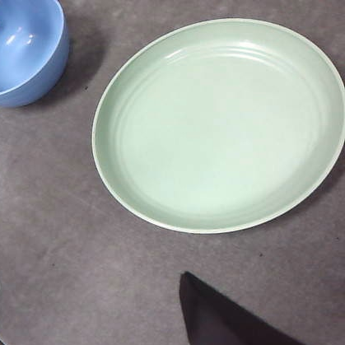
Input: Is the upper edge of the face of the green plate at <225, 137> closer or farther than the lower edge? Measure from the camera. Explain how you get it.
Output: Normal (right, down, forward): [-0.15, -0.40, -0.90]
Result: farther
